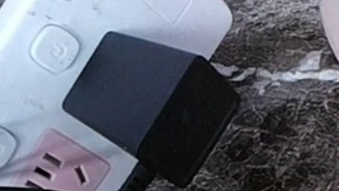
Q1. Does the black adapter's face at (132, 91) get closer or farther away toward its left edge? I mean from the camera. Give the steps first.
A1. Normal (right, down, forward): (-0.62, -0.49, -0.62)
Result: farther away

